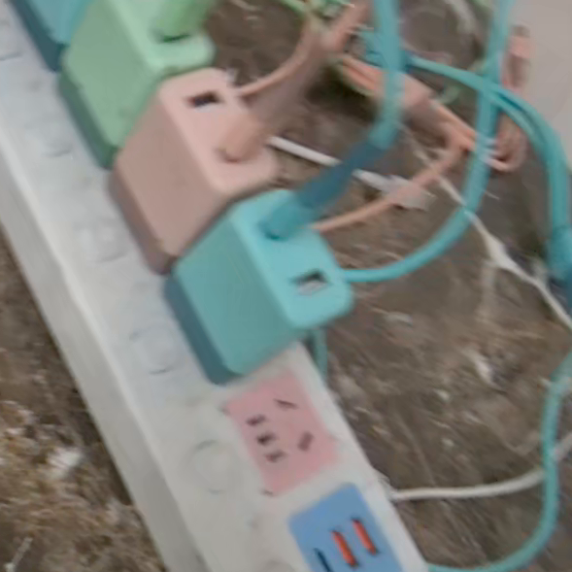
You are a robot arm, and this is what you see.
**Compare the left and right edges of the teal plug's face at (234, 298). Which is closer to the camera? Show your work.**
Normal (right, down, forward): x=-0.63, y=0.24, z=-0.74
Result: right

